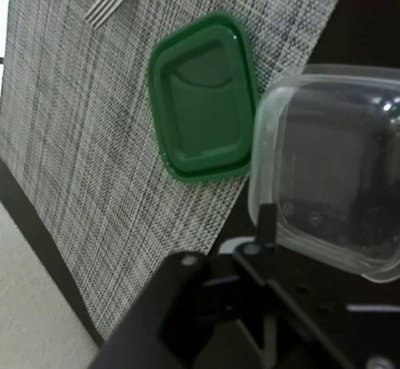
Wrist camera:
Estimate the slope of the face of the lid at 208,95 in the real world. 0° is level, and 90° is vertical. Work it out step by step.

Normal (right, down, forward): (-0.75, 0.16, -0.64)
Up: (-0.75, 0.13, -0.64)
Result: 1°

